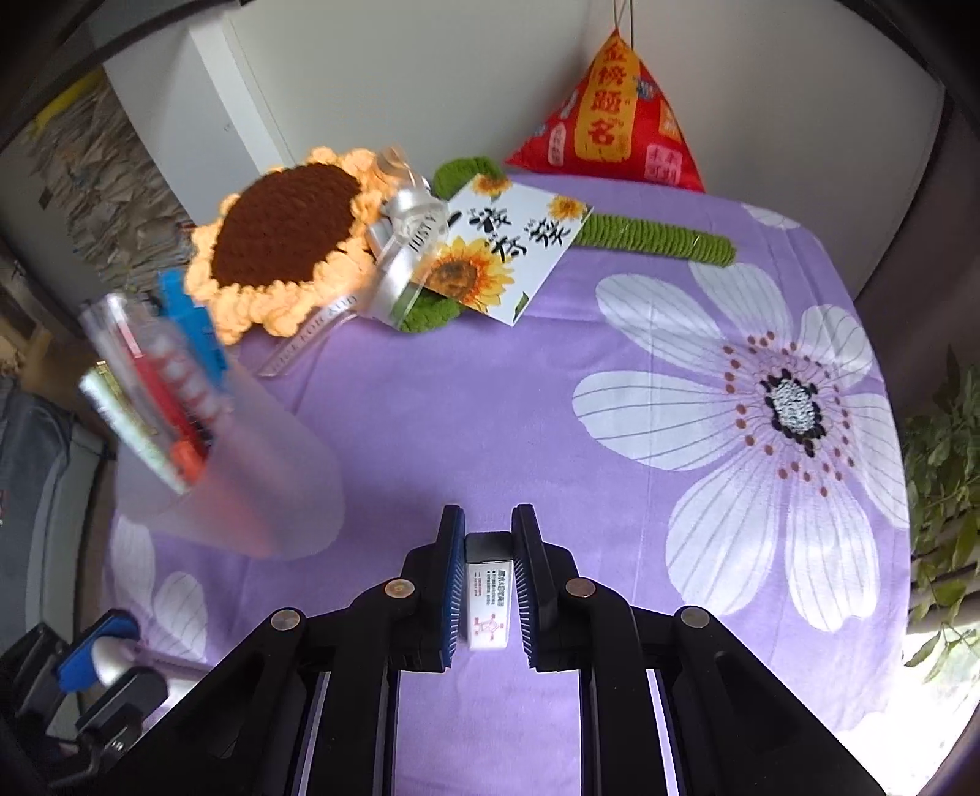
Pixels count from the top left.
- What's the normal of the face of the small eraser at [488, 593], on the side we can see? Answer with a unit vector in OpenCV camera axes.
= [0.15, 0.06, -0.99]
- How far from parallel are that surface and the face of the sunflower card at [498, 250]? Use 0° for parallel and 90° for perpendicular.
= 28 deg
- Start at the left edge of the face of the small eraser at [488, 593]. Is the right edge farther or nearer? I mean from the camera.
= farther
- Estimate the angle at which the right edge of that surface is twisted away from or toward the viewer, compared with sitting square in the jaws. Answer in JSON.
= {"direction": "away", "degrees": 8}
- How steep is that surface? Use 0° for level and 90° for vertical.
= 35 deg
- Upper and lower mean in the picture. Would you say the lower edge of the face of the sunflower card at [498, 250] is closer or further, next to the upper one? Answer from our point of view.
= closer
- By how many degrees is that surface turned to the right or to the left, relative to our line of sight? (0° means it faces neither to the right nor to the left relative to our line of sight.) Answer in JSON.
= {"direction": "left", "degrees": 5}
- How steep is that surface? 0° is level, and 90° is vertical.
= 7 deg
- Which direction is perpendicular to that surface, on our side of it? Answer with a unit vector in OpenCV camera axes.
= [-0.08, -0.37, -0.93]
